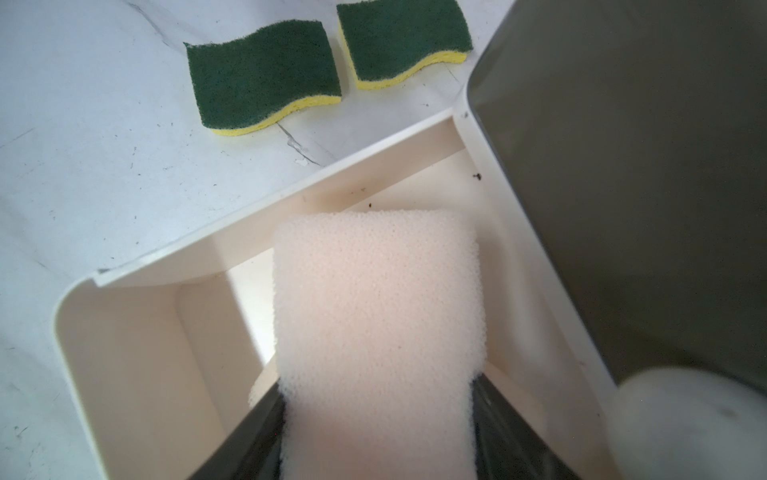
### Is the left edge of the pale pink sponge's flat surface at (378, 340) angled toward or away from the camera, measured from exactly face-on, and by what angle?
1° toward the camera.

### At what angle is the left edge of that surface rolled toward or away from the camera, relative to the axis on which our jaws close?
1° toward the camera.

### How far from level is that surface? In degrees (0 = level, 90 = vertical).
7°.

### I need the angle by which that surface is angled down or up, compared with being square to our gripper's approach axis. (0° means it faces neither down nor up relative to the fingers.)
35° up.

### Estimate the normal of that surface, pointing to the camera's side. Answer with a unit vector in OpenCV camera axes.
x=0.04, y=-0.13, z=-0.99

